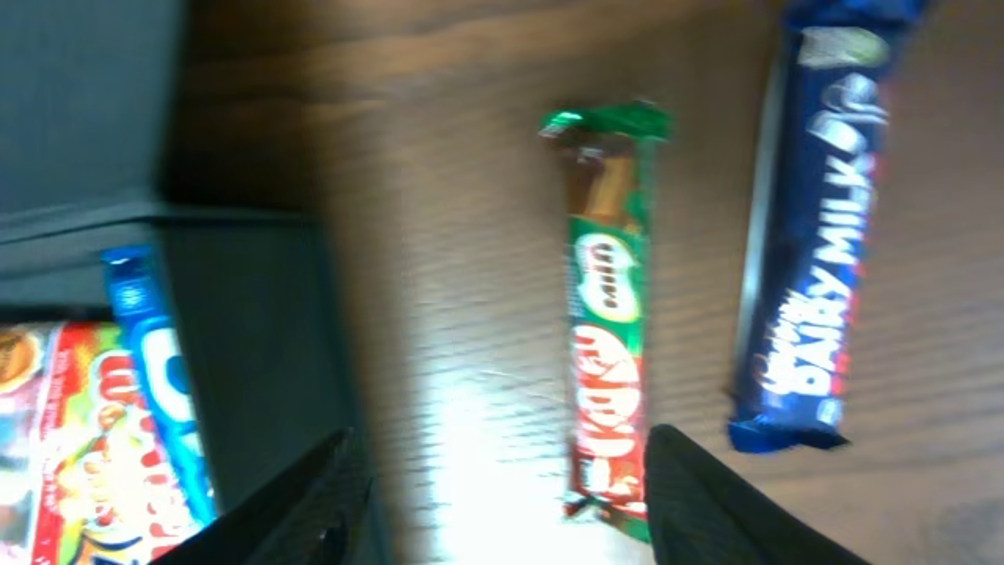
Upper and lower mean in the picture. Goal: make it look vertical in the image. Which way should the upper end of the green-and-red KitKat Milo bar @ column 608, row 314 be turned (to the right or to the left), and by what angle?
Turn it to the left by 1°.
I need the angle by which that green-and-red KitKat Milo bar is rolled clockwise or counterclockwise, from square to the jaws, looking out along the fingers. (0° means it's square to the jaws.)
0°.
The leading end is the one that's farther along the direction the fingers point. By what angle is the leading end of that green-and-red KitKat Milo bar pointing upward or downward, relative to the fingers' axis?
Upward by 69°.
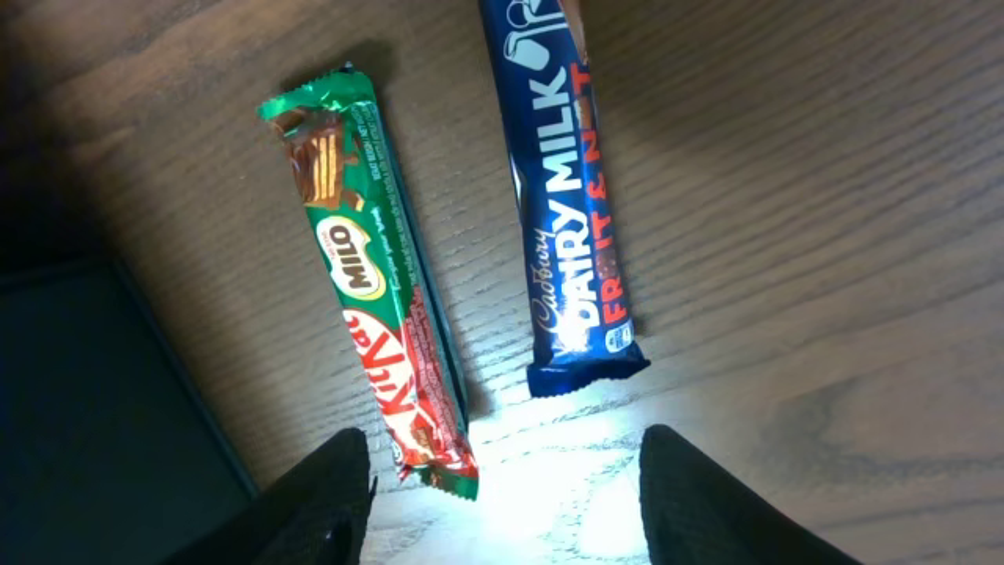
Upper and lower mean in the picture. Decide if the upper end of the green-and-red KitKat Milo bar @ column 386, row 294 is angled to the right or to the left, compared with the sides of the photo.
To the left.
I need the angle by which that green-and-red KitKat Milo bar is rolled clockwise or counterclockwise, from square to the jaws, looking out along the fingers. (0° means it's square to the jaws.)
Counterclockwise by 16°.
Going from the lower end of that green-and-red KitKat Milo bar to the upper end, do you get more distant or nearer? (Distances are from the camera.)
Nearer.
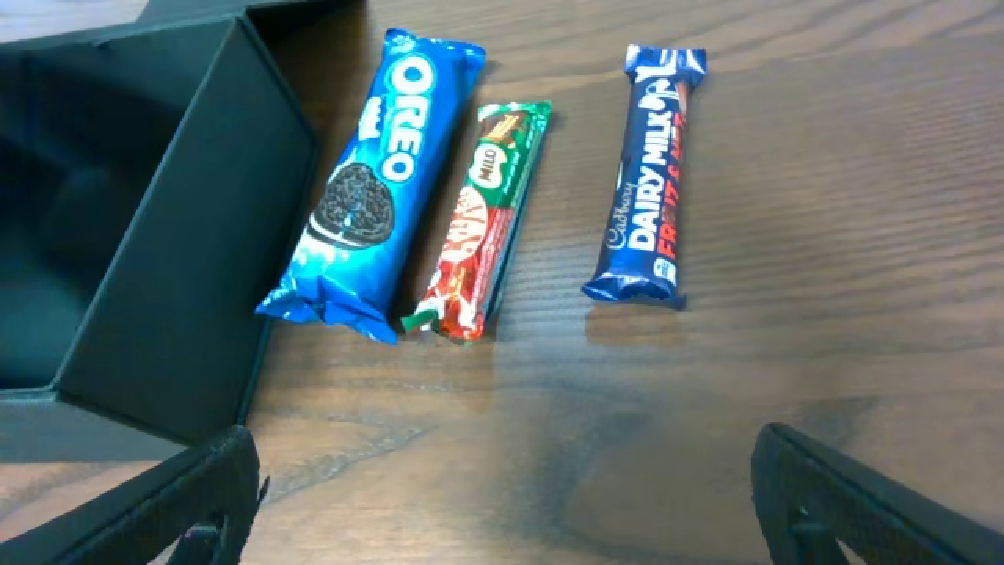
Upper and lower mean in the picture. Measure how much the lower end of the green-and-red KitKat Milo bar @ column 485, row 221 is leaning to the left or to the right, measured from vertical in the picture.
To the left by 17°.
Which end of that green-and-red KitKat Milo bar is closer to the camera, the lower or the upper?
The lower end.
